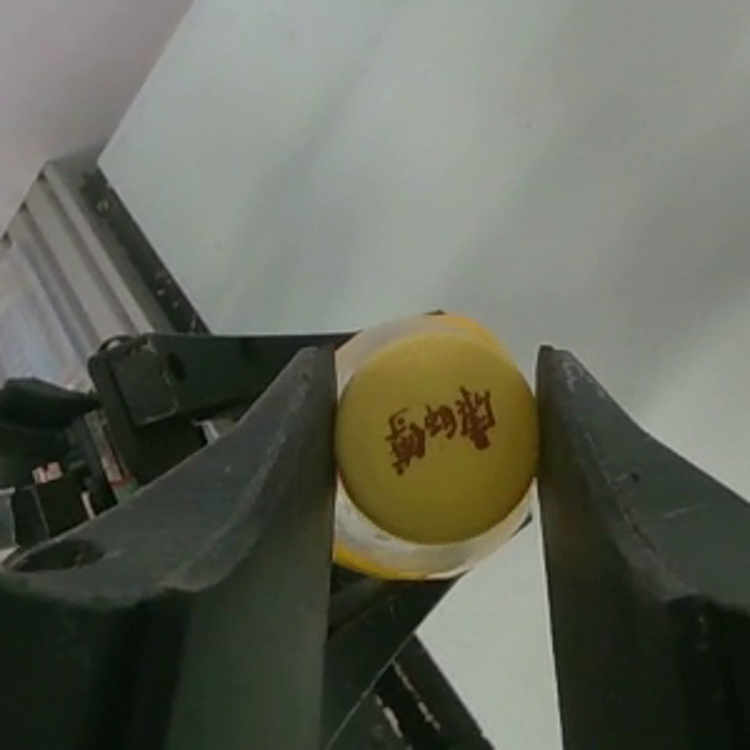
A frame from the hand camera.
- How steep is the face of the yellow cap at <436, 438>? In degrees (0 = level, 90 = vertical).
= 41 degrees
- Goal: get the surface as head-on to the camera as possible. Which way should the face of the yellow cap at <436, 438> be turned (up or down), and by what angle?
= turn it 5 degrees down
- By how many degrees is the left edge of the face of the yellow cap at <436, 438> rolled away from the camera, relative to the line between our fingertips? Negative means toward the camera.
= -5
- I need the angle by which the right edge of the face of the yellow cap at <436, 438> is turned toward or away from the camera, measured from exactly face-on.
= 4 degrees away from the camera
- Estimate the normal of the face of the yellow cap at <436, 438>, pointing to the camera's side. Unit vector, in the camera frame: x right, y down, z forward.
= (0.00, -0.14, -0.99)
